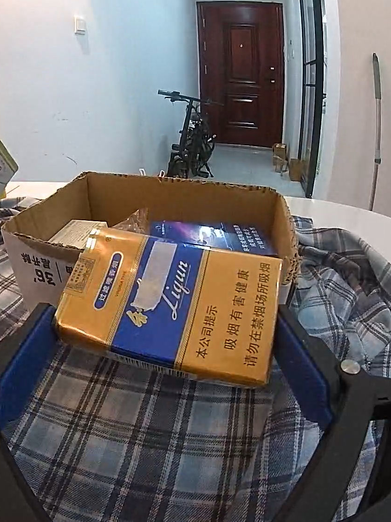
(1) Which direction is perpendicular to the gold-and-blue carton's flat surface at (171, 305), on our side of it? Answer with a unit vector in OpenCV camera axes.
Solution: [0.00, -0.45, -0.90]
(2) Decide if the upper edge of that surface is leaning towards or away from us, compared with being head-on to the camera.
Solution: Away.
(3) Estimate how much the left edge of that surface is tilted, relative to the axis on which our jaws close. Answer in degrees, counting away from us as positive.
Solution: 7
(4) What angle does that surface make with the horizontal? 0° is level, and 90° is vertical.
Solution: 28 deg.
